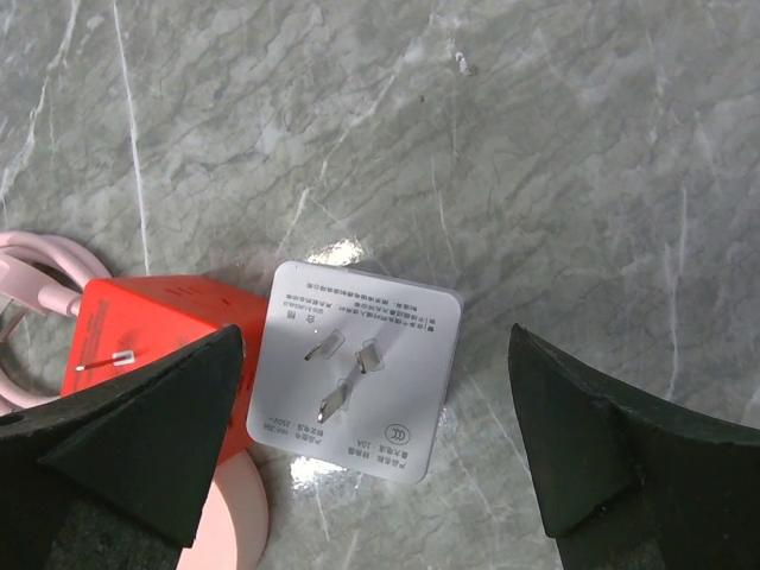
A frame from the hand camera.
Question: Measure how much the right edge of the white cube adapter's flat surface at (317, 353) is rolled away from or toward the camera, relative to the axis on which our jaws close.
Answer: 11° toward

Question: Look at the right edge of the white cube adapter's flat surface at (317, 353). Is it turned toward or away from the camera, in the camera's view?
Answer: Toward

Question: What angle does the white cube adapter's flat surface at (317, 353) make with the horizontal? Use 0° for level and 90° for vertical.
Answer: 2°

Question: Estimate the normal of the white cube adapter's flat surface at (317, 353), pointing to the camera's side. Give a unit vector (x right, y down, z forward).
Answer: (-0.22, 0.03, -0.97)

